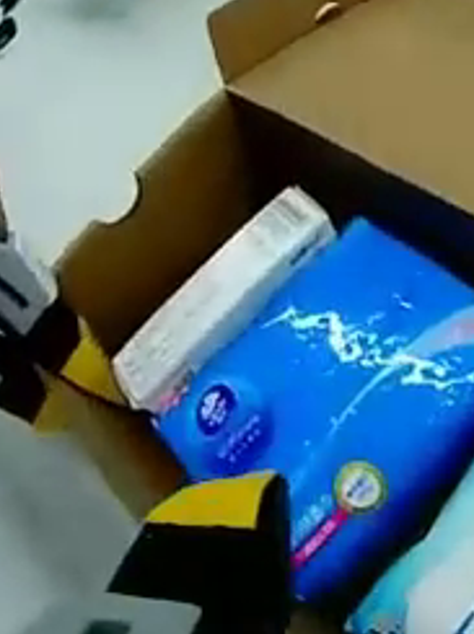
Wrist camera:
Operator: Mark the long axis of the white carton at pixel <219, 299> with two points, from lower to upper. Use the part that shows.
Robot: <127, 399> and <316, 203>
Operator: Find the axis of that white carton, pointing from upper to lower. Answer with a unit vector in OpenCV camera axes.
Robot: [-0.71, 0.71, 0.01]
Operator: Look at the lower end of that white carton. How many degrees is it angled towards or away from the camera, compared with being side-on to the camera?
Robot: 1 degree away from the camera
